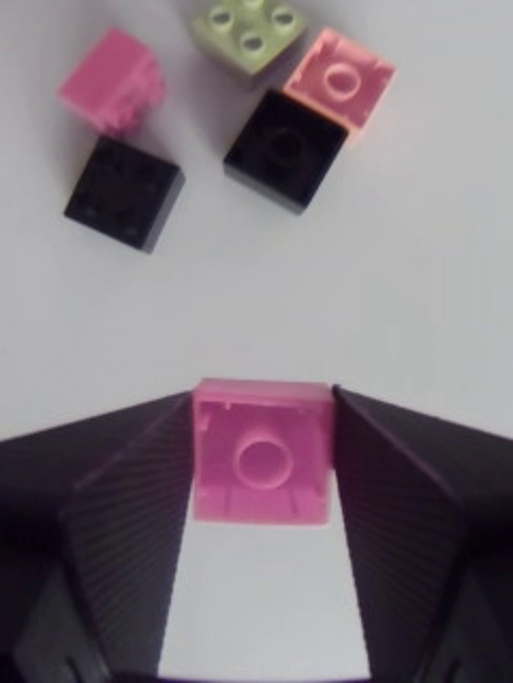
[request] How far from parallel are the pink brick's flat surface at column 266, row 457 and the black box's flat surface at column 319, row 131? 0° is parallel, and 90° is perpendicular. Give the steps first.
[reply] Normal (right, down, forward): (-0.04, 0.20, -0.98)
Other normal: (-0.04, 0.14, -0.99)
Result: 3 degrees
